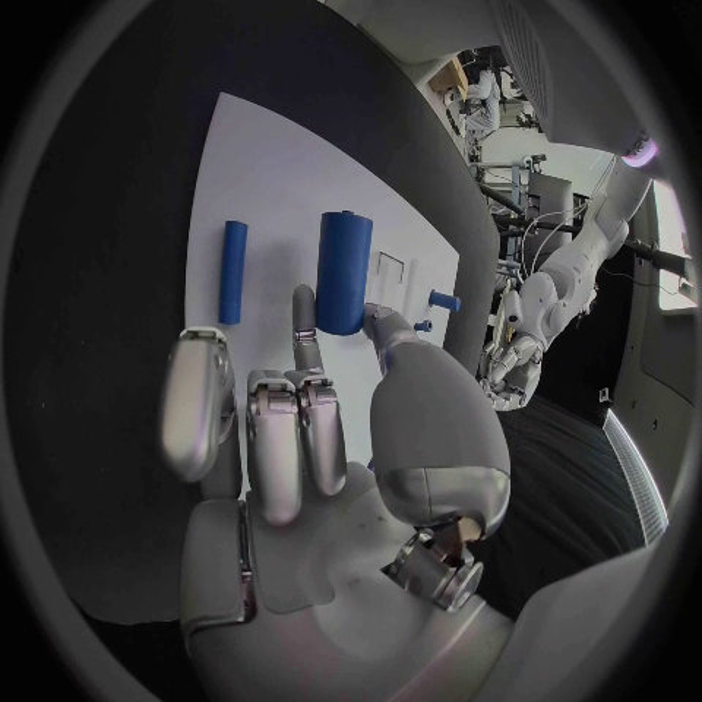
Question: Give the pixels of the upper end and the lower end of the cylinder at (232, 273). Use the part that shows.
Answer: (238, 221) and (229, 324)

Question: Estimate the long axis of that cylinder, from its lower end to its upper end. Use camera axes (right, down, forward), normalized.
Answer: x=0.16, y=-0.96, z=-0.23

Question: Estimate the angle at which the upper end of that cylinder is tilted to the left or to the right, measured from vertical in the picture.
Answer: 5 degrees to the right

